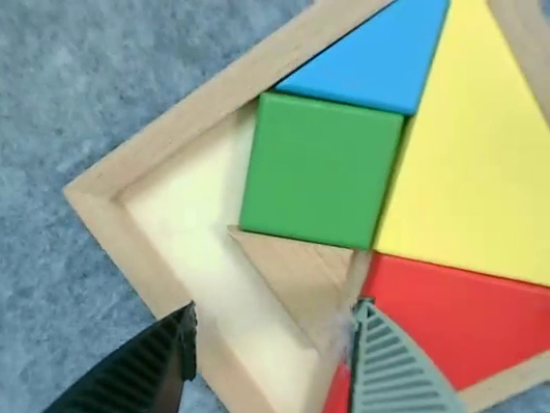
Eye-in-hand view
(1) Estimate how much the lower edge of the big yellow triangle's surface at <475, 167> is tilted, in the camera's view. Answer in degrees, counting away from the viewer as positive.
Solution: 8
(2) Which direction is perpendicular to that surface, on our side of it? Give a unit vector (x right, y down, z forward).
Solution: (0.04, 0.20, -0.98)
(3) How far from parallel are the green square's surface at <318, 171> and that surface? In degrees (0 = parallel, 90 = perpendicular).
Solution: 1 degree.
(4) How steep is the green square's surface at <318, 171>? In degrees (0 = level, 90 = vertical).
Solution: 1 degree.
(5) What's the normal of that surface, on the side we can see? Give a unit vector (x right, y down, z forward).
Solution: (0.01, 0.20, -0.98)
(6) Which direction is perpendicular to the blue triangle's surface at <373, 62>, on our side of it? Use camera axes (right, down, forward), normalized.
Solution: (0.02, 0.19, -0.98)
